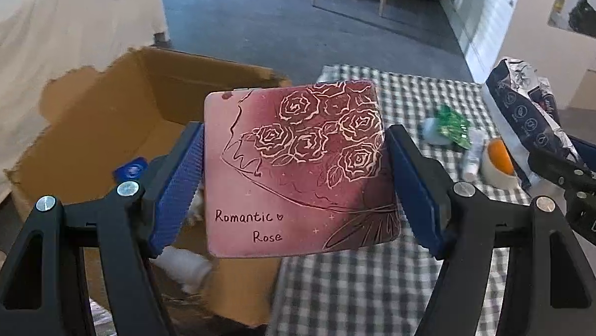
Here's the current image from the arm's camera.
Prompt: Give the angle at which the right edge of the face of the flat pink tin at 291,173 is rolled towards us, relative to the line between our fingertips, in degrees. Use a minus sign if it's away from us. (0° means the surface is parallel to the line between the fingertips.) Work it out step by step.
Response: Normal (right, down, forward): [-0.02, -0.14, -0.99]
Line between the fingertips: [1.00, 0.00, 0.03]
Result: 2

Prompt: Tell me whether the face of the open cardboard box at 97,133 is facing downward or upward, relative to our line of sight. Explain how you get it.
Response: Normal (right, down, forward): [0.97, 0.15, -0.17]
Result: down

